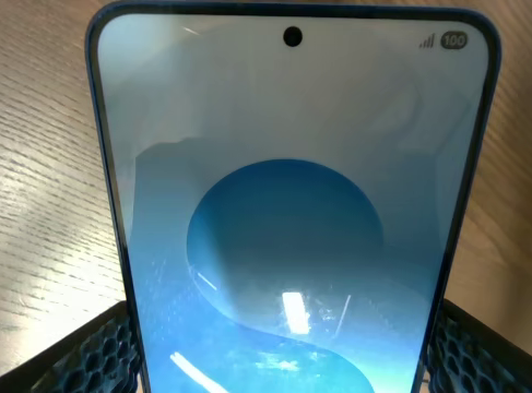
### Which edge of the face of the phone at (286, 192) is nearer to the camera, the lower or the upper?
the upper edge

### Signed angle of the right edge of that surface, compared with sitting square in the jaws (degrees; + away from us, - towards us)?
-1

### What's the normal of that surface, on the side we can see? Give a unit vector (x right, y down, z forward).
(-0.05, 0.34, -0.94)

